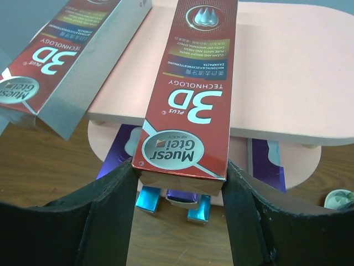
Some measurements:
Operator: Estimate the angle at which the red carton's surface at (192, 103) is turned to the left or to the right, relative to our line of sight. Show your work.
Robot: Normal (right, down, forward): (-0.08, -0.47, -0.88)
Result: to the left by 1°
